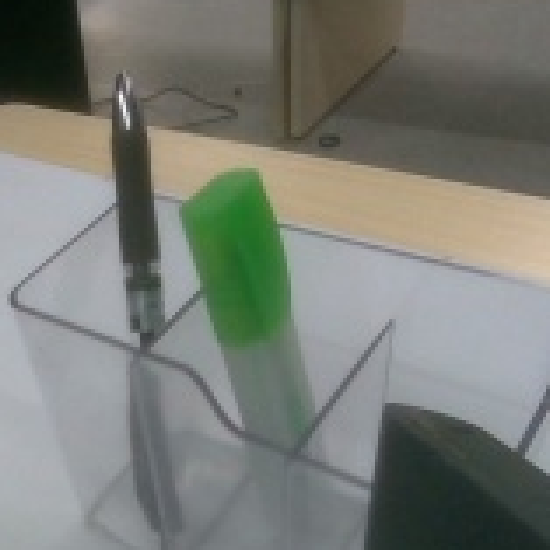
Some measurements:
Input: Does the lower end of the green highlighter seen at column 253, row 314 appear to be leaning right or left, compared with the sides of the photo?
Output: Right.
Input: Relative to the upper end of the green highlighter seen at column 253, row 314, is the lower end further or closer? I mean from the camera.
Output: Further.
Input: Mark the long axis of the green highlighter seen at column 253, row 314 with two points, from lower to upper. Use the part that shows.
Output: column 282, row 451 and column 222, row 173
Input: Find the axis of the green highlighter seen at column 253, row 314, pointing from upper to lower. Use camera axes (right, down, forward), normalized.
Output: [0.19, 0.90, 0.40]
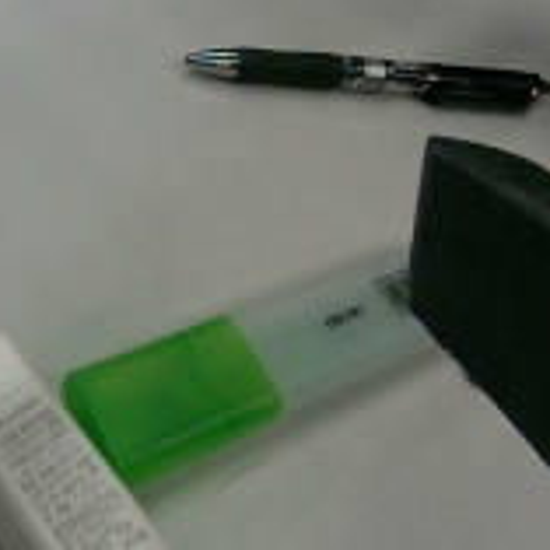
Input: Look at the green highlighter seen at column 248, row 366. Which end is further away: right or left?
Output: The right end.
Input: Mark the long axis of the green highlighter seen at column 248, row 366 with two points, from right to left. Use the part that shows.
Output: column 422, row 289 and column 79, row 441
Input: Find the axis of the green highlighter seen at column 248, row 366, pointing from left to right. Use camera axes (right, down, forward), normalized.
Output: [0.73, -0.29, 0.62]
